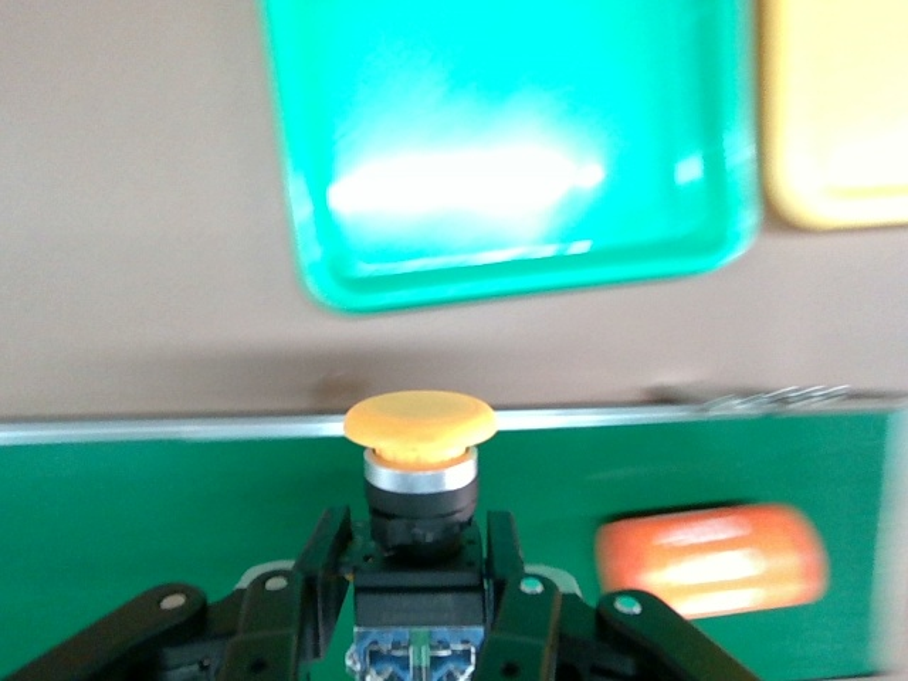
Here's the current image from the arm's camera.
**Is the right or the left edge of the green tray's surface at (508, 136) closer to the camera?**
the left edge

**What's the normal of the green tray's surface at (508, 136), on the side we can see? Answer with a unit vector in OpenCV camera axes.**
[0.09, 0.12, -0.99]

